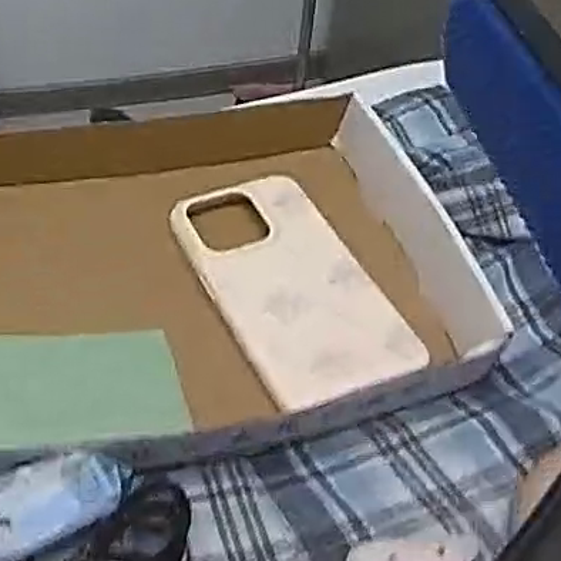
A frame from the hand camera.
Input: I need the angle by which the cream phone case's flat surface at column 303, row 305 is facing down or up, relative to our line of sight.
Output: 36° up
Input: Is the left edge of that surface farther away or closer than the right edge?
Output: Closer
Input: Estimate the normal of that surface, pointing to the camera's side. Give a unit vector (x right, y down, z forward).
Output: x=0.15, y=-0.61, z=-0.78
